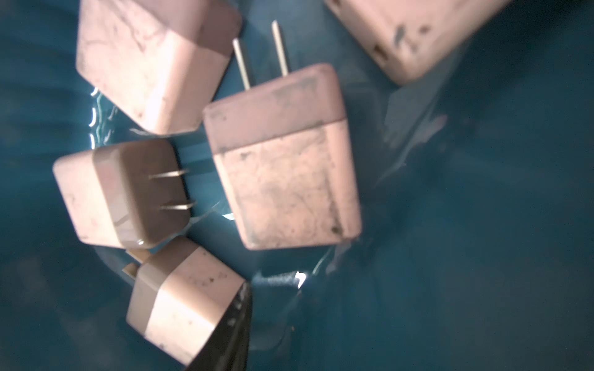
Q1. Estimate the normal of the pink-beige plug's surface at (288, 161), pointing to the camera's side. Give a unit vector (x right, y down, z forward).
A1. [-0.19, 0.30, -0.93]

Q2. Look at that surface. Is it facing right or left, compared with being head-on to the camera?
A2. left

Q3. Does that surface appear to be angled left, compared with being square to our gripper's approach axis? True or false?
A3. true

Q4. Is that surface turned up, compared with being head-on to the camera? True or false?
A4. false

